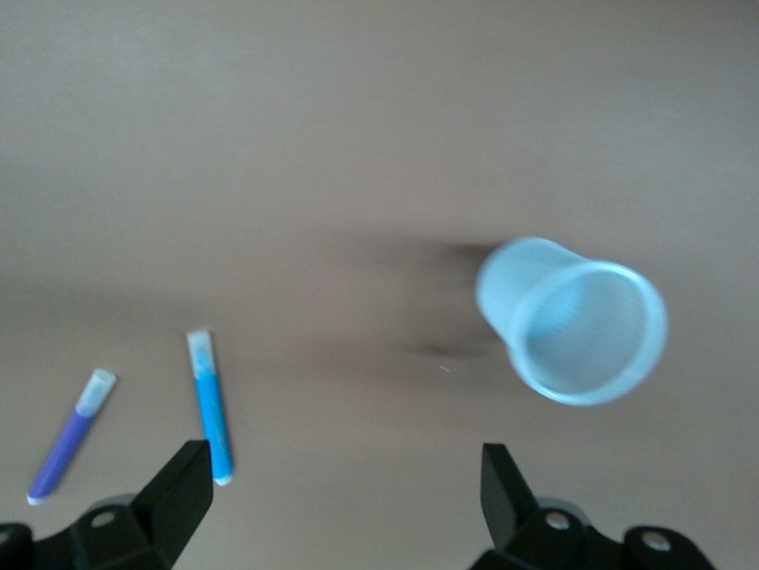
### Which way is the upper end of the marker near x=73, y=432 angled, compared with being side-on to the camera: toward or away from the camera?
toward

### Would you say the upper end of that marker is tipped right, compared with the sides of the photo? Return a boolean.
true

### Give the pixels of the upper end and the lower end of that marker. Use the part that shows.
x=108, y=370 and x=31, y=504

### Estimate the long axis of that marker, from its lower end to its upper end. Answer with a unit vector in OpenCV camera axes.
(0.55, -0.82, -0.17)

